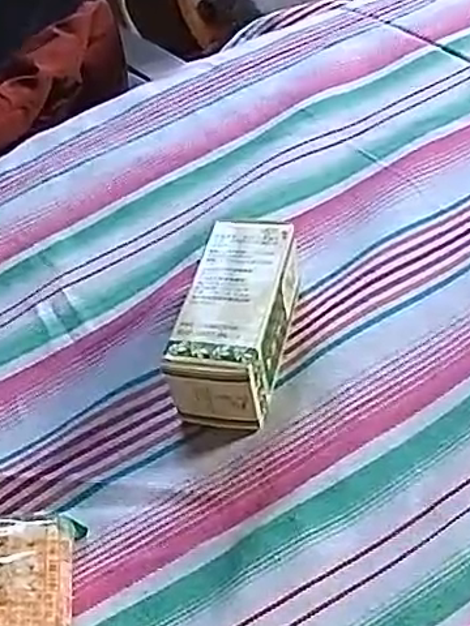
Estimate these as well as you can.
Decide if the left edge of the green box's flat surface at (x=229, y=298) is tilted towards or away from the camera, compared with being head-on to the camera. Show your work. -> Normal (right, down, forward): [-0.15, -0.71, -0.69]
Result: Away from the camera.
